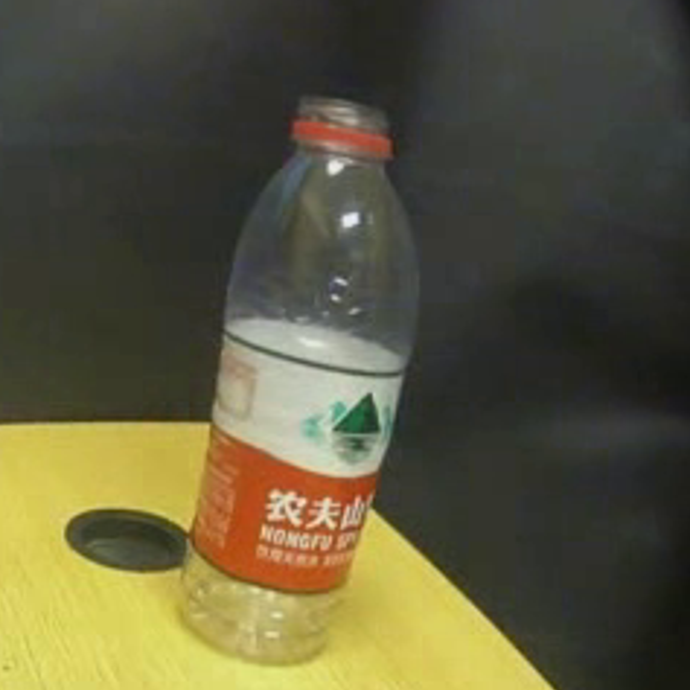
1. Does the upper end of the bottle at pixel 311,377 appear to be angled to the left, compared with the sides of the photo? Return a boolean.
False
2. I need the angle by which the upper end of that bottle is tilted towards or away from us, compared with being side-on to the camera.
Towards us by 4°
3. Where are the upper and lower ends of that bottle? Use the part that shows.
352,103 and 233,654
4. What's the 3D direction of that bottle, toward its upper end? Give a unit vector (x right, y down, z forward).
[0.24, -0.97, -0.02]
